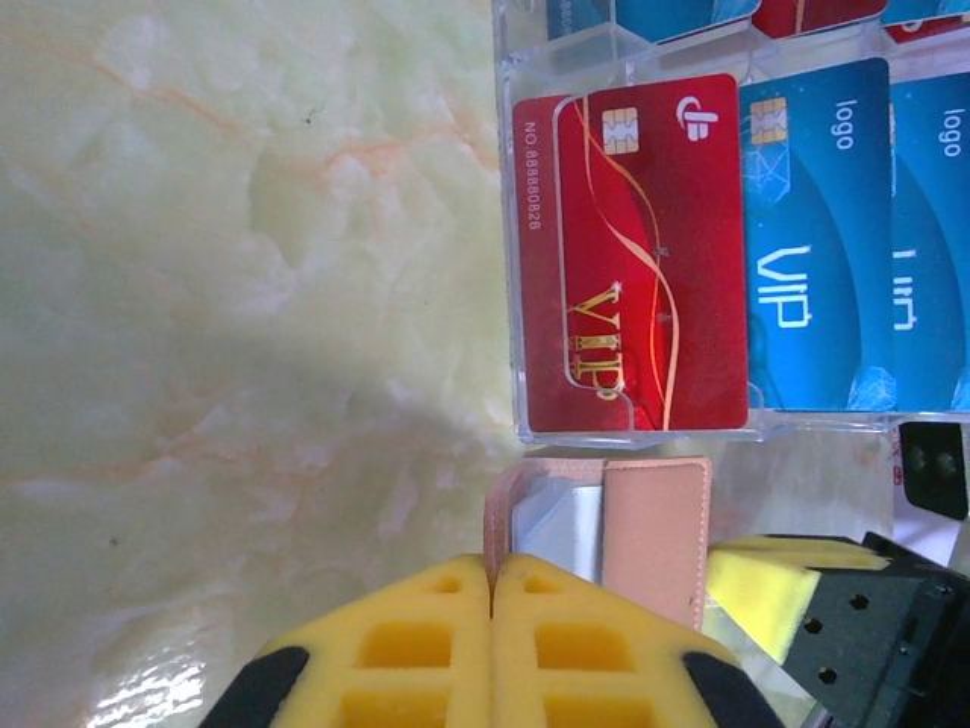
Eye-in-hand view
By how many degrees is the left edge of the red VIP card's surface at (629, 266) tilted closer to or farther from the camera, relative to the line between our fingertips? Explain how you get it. Normal (right, down, forward): (-0.22, 0.06, -0.97)
Line between the fingertips: (1.00, 0.01, -0.02)
Result: Farther from the camera by 12°.
